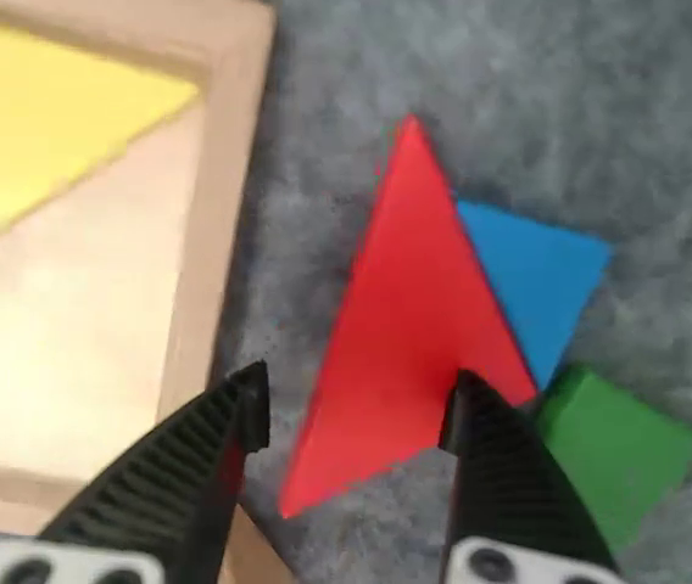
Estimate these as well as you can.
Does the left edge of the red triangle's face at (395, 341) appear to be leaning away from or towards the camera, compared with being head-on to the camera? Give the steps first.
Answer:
Normal (right, down, forward): x=0.11, y=0.33, z=-0.94
Result: Towards.
